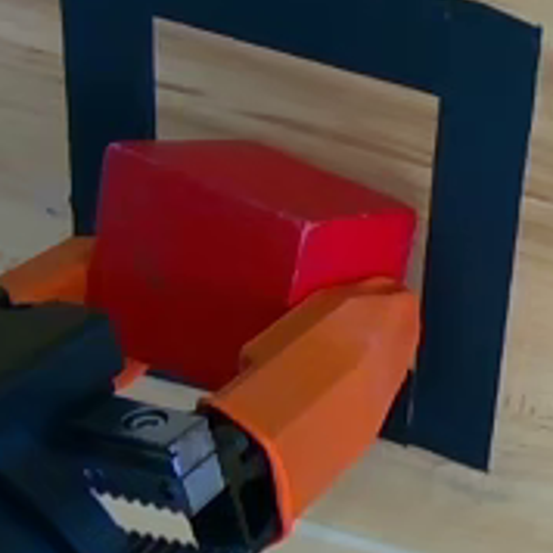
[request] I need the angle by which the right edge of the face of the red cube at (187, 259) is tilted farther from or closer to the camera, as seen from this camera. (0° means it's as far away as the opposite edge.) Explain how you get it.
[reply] Normal (right, down, forward): (-0.57, 0.20, -0.80)
Result: 39° closer.
